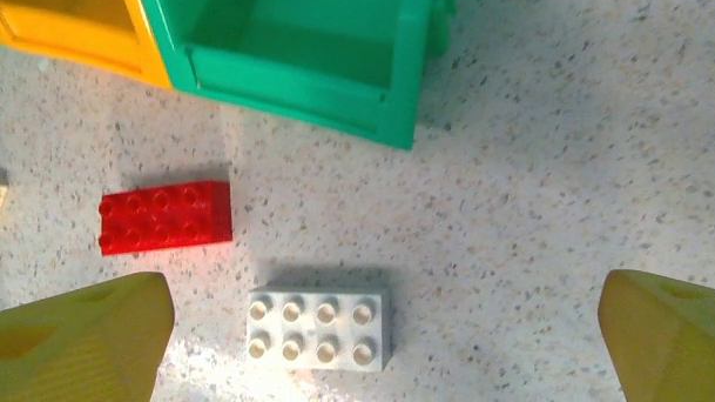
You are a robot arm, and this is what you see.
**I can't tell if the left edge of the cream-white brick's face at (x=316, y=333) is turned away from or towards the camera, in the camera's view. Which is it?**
Away

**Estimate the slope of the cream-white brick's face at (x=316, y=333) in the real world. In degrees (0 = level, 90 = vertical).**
4 deg

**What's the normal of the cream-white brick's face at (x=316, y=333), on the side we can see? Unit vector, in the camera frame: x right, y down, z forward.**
[-0.25, -0.08, -0.96]

